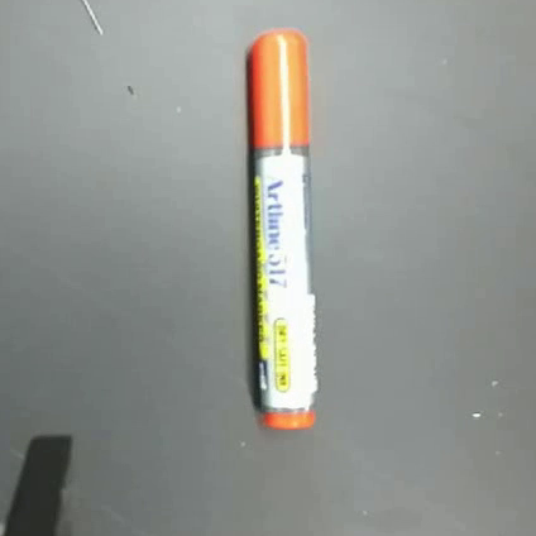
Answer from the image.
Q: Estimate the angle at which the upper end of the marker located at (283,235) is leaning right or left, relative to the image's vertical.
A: left by 2°
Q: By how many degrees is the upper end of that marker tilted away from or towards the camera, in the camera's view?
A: towards by 1°
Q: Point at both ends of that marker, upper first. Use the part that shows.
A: (275,30) and (290,429)
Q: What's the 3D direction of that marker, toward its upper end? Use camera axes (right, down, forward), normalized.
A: (-0.05, -1.00, -0.05)
